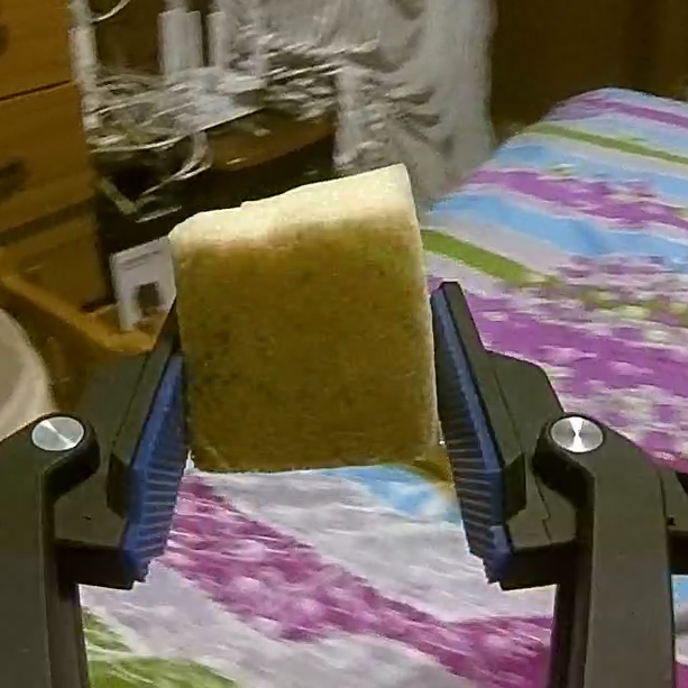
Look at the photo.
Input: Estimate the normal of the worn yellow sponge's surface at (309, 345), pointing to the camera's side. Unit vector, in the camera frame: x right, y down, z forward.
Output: [-0.08, 0.15, -0.99]
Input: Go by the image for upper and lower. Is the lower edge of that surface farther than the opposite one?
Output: Yes
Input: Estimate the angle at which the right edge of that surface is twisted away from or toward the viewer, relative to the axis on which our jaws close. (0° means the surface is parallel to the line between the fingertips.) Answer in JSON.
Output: {"direction": "toward", "degrees": 7}
